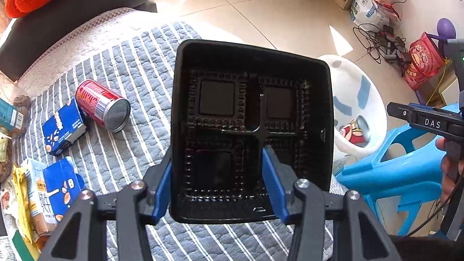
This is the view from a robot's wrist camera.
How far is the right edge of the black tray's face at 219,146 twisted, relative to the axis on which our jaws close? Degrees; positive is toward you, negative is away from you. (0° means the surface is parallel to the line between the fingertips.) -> -6
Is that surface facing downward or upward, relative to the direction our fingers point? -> Upward
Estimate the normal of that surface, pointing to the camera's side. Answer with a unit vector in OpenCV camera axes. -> (0.19, 0.02, -0.98)
